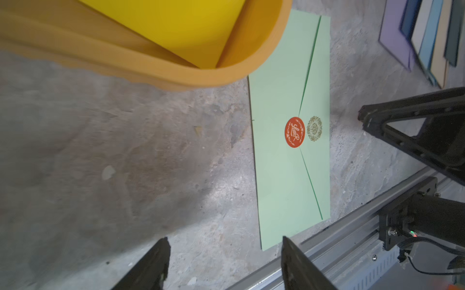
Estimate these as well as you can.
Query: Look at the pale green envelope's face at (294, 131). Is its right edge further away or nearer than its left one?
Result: further away
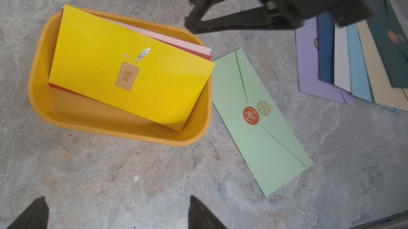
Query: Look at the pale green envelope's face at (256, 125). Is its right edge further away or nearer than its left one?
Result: further away
